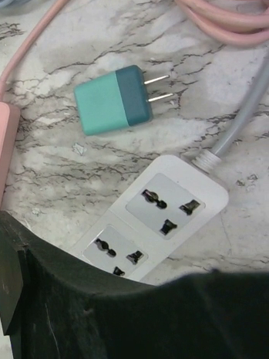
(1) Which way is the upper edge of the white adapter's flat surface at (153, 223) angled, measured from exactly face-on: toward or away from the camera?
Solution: toward
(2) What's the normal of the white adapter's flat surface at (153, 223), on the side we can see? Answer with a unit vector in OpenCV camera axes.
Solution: (-0.14, 0.11, -0.98)
